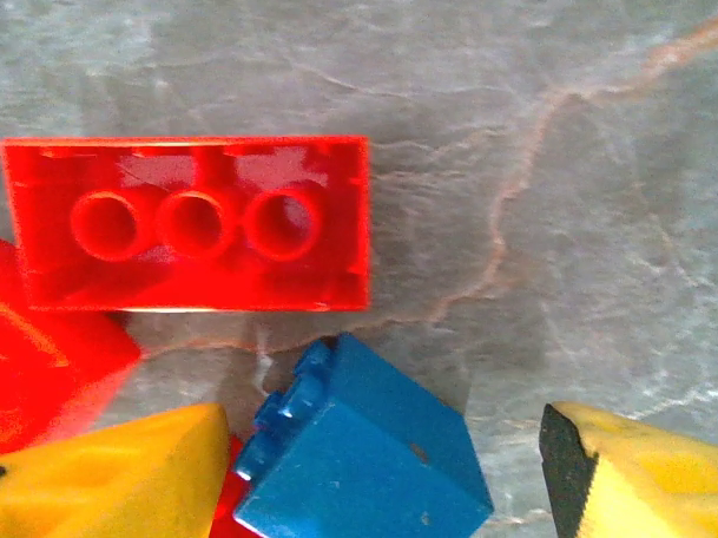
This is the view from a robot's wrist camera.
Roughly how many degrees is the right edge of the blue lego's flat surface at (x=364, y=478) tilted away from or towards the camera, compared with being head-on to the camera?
1 deg away from the camera
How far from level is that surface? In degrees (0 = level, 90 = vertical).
2 deg
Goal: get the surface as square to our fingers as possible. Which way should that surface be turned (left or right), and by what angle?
Turn it 3 deg left
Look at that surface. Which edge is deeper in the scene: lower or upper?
The lower edge
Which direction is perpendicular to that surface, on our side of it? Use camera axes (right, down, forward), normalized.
[0.00, 0.22, -0.98]
